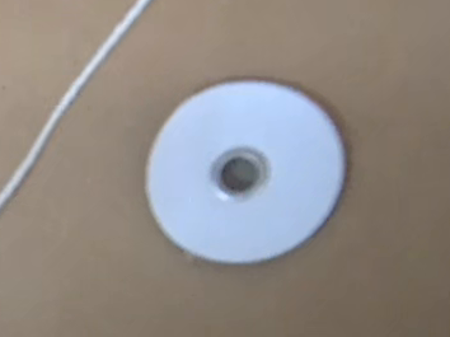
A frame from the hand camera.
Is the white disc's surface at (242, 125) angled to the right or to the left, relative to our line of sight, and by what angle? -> left by 5°
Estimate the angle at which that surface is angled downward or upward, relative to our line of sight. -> up by 17°
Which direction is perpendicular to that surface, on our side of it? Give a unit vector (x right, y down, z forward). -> (-0.10, -0.25, -0.96)
